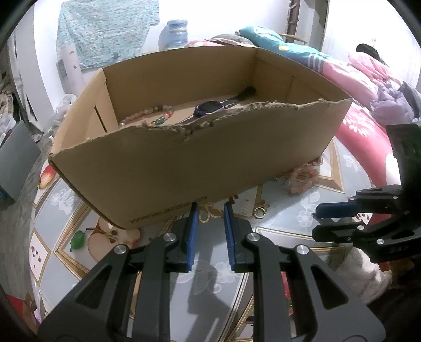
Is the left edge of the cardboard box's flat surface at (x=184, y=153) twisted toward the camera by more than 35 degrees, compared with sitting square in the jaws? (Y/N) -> N
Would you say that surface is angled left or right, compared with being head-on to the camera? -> Right
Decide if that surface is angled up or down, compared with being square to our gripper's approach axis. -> Down
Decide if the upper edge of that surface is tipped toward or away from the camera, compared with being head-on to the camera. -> Toward
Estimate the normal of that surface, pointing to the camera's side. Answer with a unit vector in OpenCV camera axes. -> (0.38, 0.75, -0.53)
